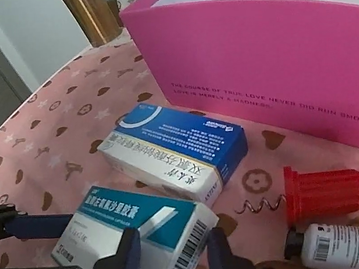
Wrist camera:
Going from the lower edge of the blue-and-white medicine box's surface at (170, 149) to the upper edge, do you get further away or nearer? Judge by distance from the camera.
further away
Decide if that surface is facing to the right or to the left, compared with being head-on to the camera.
left
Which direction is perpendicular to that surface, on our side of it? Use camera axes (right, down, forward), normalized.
[-0.34, -0.68, -0.65]
